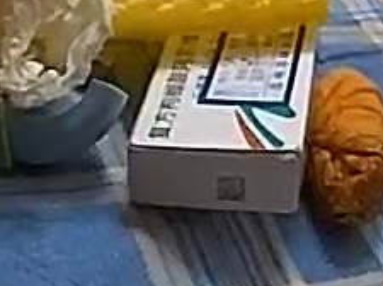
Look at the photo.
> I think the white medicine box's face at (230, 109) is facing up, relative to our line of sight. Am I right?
yes
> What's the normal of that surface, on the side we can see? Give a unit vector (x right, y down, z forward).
(-0.06, -0.83, -0.55)
